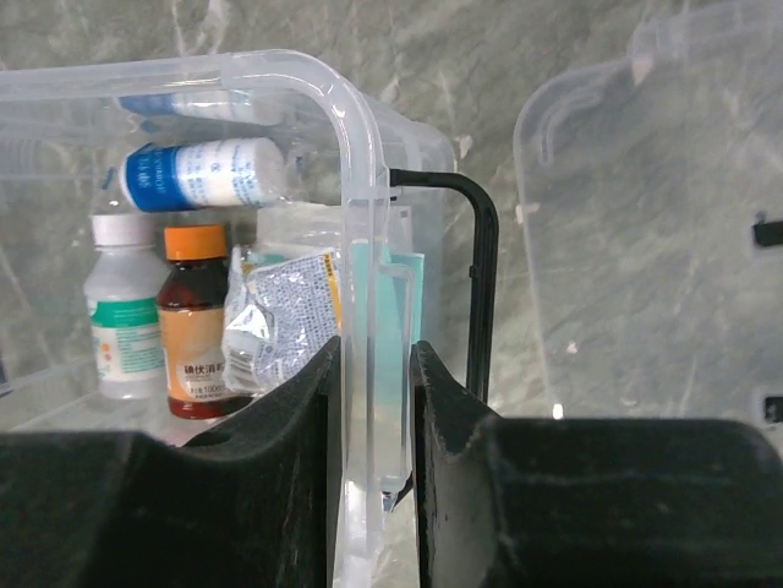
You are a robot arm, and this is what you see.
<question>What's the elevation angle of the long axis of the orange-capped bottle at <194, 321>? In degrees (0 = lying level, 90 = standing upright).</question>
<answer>10 degrees</answer>
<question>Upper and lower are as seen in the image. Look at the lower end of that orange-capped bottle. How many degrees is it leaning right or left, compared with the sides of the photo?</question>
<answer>left by 3 degrees</answer>
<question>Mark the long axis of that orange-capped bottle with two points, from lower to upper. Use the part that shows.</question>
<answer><190, 420> and <199, 224></answer>
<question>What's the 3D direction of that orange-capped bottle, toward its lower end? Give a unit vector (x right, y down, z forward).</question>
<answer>(-0.07, 1.00, 0.07)</answer>
